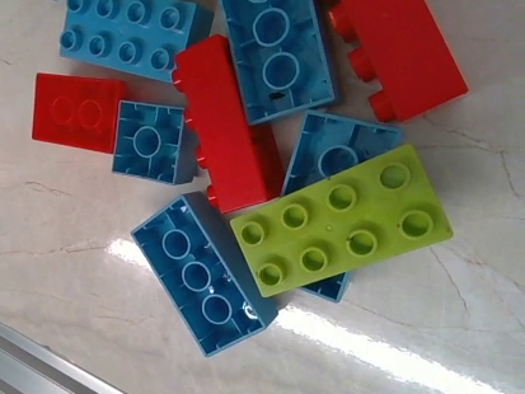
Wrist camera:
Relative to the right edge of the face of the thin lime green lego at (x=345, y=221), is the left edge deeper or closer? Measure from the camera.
Deeper
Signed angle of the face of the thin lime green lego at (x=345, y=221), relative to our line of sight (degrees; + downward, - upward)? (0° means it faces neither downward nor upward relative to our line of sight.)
7
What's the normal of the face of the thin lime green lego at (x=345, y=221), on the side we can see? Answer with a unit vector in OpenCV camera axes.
x=-0.28, y=0.08, z=-0.96
